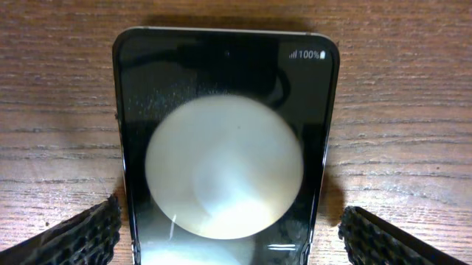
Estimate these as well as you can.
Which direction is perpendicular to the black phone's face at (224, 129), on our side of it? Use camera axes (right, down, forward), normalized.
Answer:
x=0.03, y=0.26, z=-0.96
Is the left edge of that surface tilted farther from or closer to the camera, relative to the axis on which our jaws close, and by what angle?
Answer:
2 degrees closer.
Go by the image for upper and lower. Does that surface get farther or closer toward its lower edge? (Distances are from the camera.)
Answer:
Farther.
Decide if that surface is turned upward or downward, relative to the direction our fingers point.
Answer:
Up.
